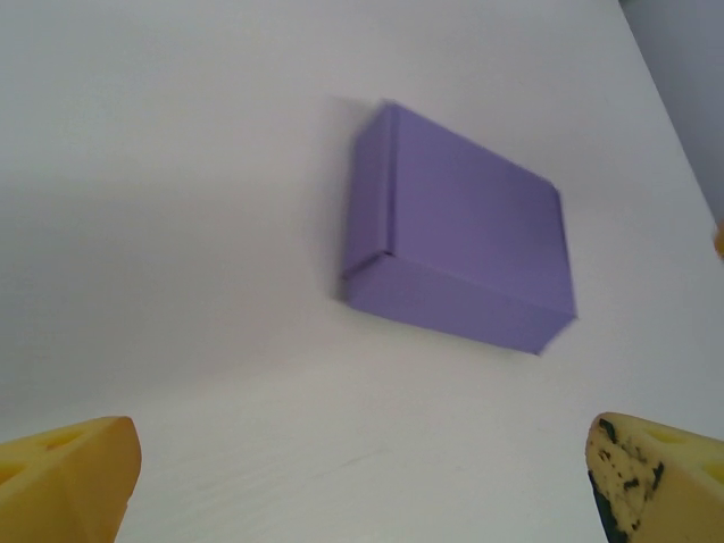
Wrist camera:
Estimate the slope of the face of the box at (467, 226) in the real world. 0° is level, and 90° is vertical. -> 2 degrees.
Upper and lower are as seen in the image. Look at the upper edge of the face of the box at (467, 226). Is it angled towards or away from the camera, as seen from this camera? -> Away from the camera.
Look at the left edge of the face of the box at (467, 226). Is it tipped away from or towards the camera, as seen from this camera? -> Towards the camera.
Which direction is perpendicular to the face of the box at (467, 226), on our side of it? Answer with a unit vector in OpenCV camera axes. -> (0.50, -0.34, -0.80)
